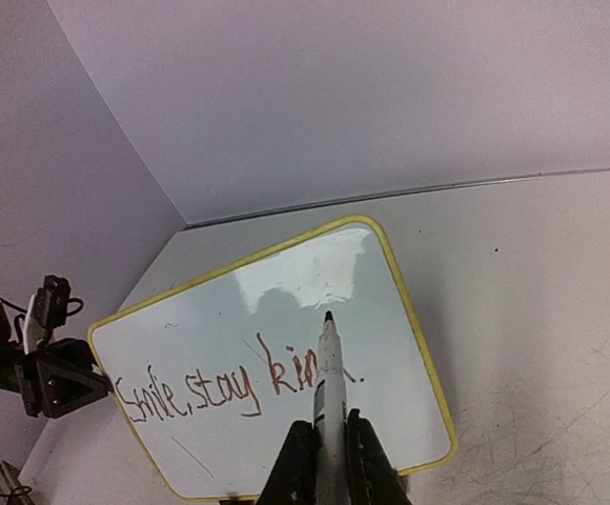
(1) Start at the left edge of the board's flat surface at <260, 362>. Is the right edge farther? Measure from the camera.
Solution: no
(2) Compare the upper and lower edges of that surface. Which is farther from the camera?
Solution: lower
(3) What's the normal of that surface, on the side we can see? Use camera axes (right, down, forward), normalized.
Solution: [-0.29, 0.13, -0.95]
